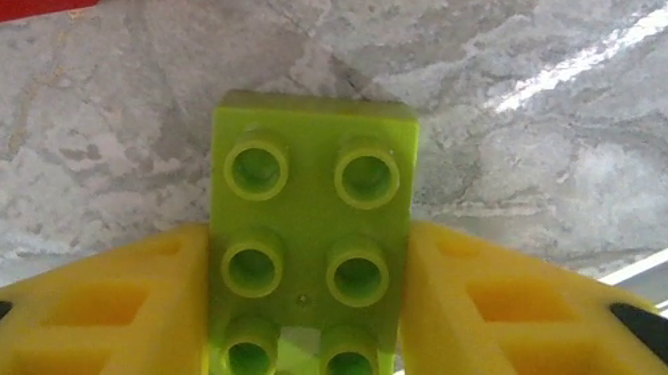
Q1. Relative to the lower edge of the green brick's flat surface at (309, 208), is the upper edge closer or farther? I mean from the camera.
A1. Closer

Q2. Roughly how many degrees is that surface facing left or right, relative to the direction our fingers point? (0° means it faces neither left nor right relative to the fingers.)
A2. Left by 2 degrees

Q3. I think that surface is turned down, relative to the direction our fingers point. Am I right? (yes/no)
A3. No

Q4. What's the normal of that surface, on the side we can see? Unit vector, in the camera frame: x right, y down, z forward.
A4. (0.01, 0.40, -0.92)

